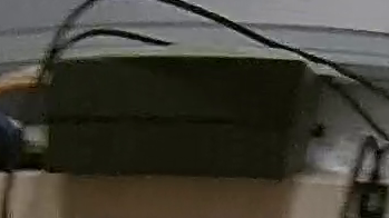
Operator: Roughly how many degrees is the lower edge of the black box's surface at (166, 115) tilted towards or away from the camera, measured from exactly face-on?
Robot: 1 degree away from the camera
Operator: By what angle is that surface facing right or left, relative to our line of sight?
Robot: 14 degrees left
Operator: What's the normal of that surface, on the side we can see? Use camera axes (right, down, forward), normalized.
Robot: x=-0.22, y=0.01, z=-0.98
